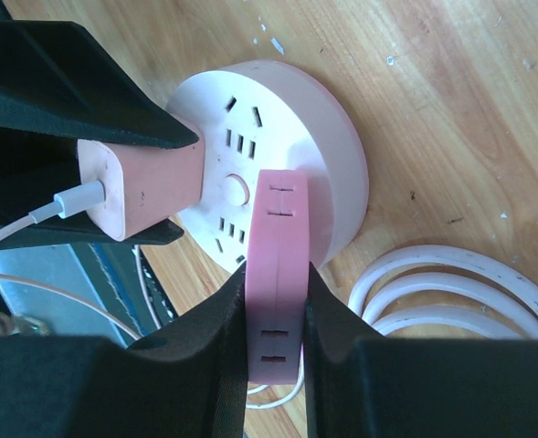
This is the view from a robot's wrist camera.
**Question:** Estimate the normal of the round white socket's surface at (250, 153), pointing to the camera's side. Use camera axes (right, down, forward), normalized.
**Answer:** (-0.61, 0.33, -0.71)

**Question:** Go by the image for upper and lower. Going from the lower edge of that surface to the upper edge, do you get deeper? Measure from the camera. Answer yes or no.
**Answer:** No.

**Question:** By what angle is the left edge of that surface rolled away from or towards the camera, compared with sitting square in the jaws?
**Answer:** Away from the camera by 34 degrees.

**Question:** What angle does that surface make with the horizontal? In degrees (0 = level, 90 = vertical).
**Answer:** 3 degrees.

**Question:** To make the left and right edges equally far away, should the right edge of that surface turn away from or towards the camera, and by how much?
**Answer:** Turn it away from the camera by 42 degrees.

